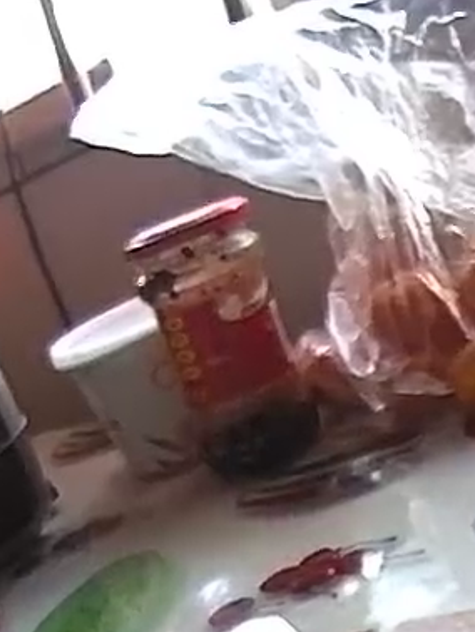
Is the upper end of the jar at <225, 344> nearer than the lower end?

yes

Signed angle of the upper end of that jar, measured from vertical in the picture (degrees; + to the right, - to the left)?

-18

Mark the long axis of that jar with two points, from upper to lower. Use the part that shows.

<183, 213> and <270, 475>

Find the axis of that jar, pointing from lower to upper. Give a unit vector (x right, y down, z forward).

[-0.32, -0.92, -0.21]

